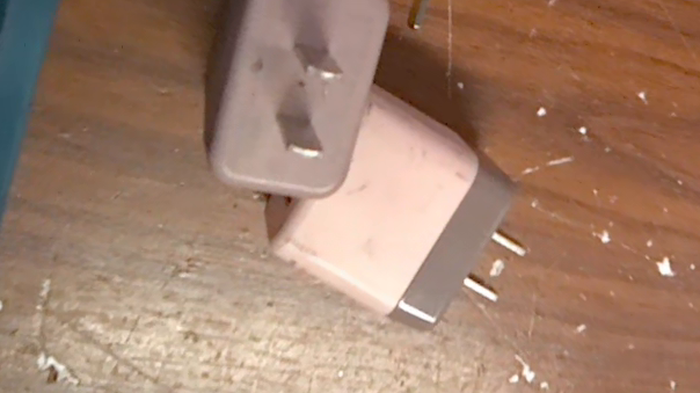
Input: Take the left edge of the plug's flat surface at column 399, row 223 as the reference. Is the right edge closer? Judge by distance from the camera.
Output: no
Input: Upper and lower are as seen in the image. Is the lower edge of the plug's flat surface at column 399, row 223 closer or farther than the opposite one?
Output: farther
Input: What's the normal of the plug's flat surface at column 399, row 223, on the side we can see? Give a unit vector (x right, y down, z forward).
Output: [0.16, 0.43, -0.89]
